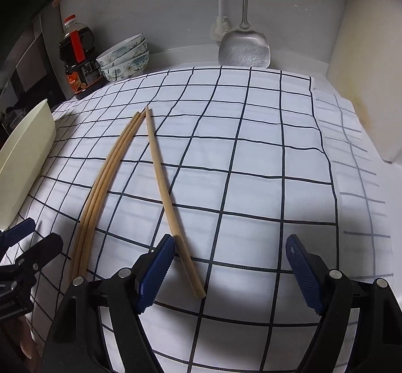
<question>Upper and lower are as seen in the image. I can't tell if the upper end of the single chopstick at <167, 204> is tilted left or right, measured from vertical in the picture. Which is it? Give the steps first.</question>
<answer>Ends: upper <146, 106>; lower <202, 298>
Result: left</answer>
